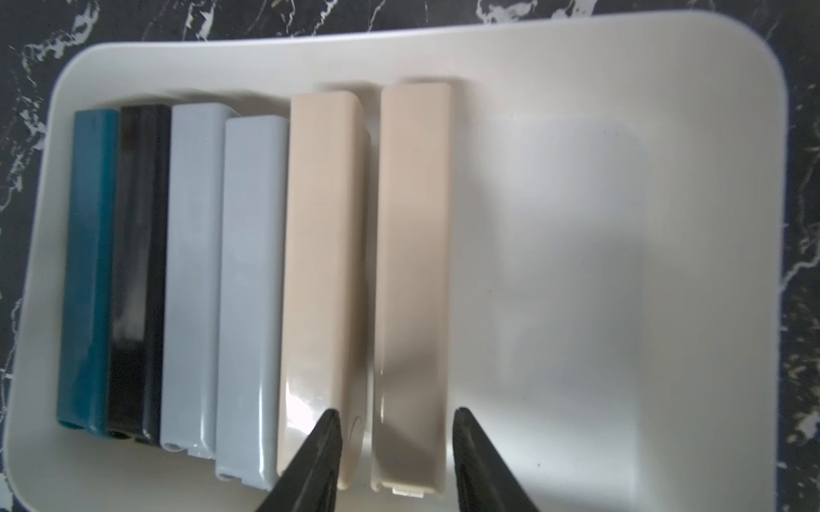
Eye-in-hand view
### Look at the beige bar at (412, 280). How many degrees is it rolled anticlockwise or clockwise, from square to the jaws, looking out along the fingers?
0°

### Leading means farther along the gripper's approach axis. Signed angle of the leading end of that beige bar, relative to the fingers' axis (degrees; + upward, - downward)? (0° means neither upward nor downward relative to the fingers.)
61

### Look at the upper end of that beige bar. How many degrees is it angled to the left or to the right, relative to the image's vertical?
0°

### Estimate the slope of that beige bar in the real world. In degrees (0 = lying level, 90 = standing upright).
1°

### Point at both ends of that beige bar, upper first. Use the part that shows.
(413, 83) and (410, 495)

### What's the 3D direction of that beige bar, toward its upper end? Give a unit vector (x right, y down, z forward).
x=0.01, y=-1.00, z=0.04

